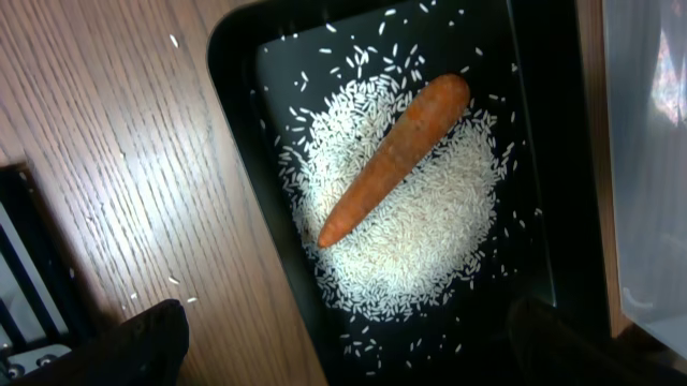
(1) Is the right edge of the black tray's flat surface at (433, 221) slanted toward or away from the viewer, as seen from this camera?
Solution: away
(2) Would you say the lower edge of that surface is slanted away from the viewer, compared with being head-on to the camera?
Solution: yes
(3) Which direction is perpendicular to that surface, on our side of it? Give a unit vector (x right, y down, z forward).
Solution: (0.10, 0.24, -0.97)
